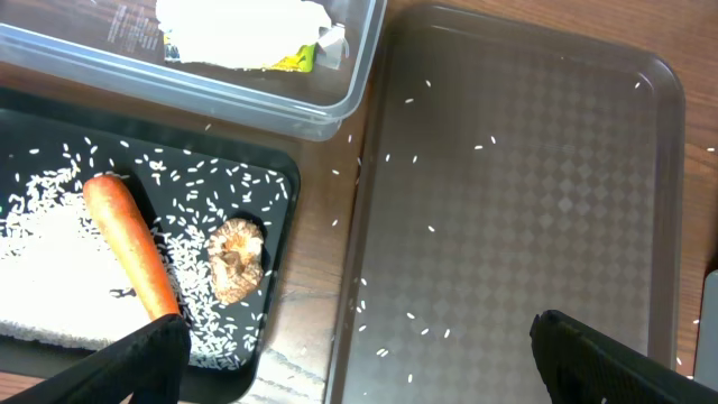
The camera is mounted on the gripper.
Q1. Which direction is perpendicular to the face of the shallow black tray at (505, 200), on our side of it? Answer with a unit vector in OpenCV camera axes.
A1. [0.10, -0.11, -0.99]

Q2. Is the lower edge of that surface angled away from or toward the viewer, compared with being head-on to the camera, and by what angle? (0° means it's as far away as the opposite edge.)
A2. 7 deg toward the viewer.

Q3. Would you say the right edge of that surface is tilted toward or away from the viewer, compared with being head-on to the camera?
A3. Away from the viewer.

